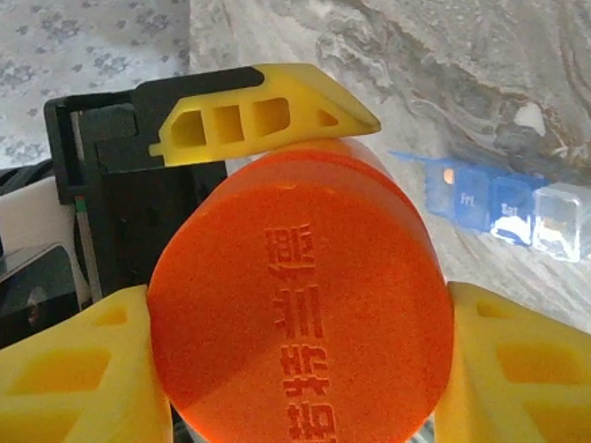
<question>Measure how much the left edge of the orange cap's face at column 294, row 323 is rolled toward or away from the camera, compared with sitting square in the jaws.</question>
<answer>6° away from the camera</answer>
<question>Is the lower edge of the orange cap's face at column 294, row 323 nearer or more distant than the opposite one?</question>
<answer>more distant</answer>
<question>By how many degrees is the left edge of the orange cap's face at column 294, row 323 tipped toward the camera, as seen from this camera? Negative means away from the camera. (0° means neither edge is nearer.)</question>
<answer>-7</answer>
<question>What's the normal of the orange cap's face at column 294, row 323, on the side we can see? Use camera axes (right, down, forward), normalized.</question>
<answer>x=-0.11, y=0.26, z=-0.96</answer>
